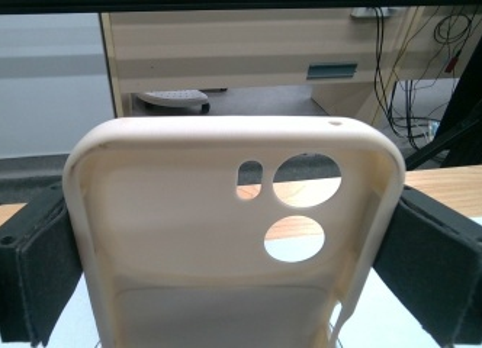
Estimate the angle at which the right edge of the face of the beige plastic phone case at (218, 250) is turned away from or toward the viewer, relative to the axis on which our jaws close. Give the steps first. Normal (right, down, forward): x=0.19, y=0.48, z=-0.85
Line between the fingertips: x=0.99, y=0.00, z=0.16
Result: away by 3°
